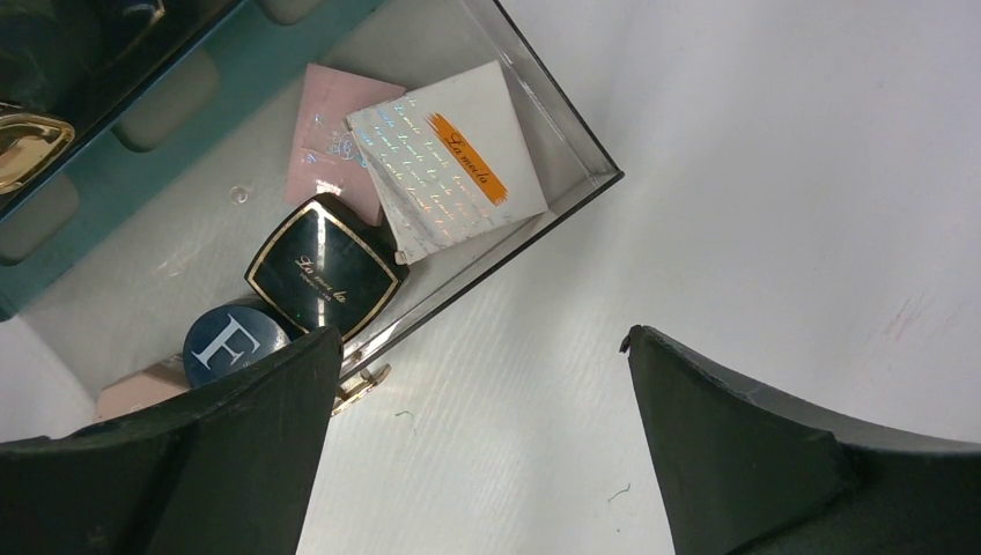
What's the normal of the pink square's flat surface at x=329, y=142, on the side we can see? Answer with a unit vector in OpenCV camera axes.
(-0.02, 0.16, -0.99)

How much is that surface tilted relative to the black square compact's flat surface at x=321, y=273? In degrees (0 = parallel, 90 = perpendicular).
9°

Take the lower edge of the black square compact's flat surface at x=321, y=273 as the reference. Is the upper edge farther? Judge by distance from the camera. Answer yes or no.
No

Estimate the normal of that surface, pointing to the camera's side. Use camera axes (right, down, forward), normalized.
(-0.06, 0.31, -0.95)

